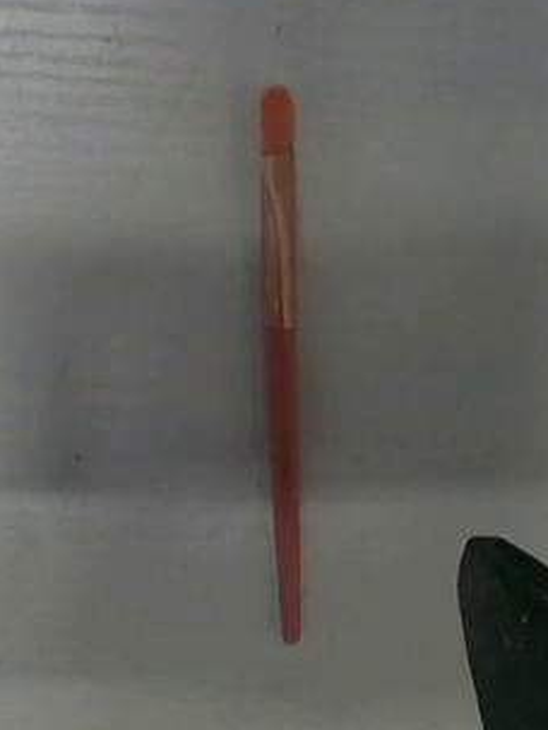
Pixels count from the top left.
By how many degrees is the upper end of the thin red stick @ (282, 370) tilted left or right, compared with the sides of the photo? 2° left
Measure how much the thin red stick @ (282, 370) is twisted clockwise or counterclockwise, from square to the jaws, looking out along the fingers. 3° counterclockwise
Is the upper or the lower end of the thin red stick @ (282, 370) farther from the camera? the lower end
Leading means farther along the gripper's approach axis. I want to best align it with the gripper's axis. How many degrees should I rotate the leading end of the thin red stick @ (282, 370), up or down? turn it 64° down
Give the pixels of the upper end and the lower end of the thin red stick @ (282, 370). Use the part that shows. (273, 87) and (290, 642)
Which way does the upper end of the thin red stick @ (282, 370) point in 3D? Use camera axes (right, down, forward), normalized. (-0.03, -0.94, -0.33)
